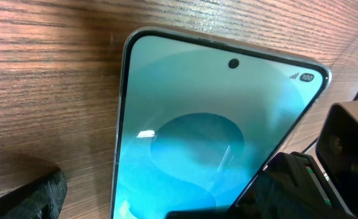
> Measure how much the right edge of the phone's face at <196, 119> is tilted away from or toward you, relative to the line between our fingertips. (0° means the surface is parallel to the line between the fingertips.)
Away from me by 4 degrees.
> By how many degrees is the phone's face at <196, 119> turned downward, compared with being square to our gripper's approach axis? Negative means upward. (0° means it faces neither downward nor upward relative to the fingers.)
11
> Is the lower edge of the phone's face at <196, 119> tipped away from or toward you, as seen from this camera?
Away from me.
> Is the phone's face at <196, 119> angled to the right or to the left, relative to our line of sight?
To the right.
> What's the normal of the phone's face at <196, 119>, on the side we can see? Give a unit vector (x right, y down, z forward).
[0.12, 0.59, -0.79]
